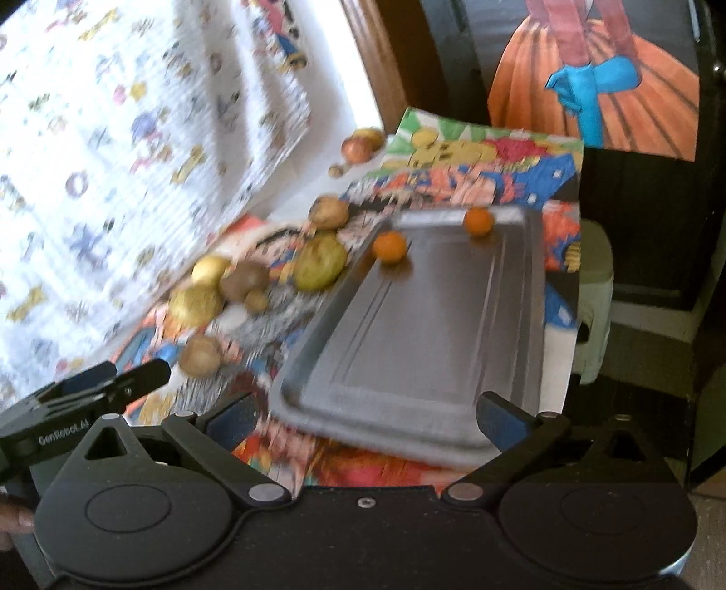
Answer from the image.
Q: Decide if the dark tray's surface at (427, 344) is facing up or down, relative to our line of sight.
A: Up
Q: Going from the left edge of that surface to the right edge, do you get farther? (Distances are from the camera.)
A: No
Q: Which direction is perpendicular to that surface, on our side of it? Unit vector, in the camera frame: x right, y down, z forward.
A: (-0.32, -0.73, -0.61)
